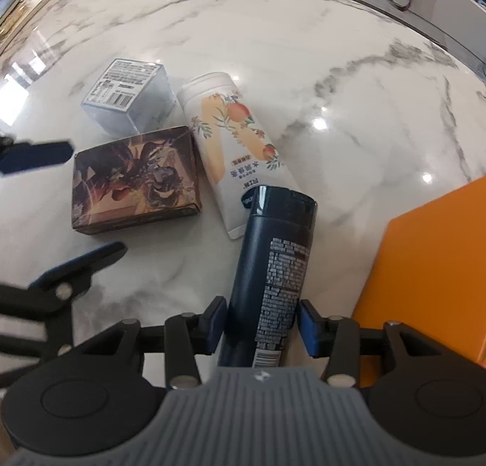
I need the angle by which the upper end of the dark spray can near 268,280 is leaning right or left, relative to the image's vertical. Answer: 11 degrees right
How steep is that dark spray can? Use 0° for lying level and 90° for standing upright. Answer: 3 degrees
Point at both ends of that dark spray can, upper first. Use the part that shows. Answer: 286,188 and 249,372
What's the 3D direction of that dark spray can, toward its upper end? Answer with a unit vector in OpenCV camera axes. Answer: [0.21, -0.97, 0.13]
